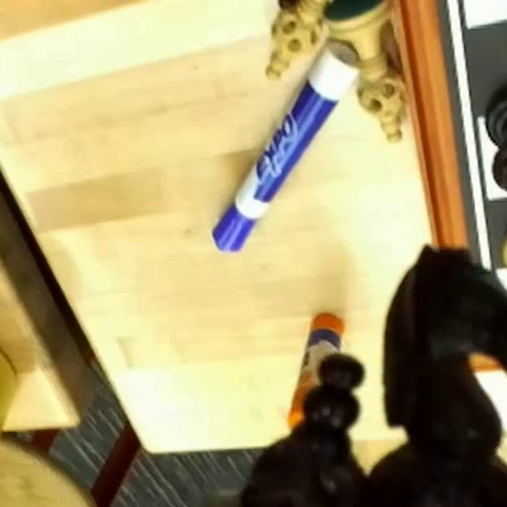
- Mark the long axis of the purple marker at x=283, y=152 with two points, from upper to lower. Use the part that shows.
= x=350, y=48 and x=220, y=249
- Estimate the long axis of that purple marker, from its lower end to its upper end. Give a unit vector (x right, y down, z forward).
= x=0.46, y=-0.66, z=-0.60
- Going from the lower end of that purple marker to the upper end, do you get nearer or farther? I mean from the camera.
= nearer
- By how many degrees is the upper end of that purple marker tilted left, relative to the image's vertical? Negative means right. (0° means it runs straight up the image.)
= -33
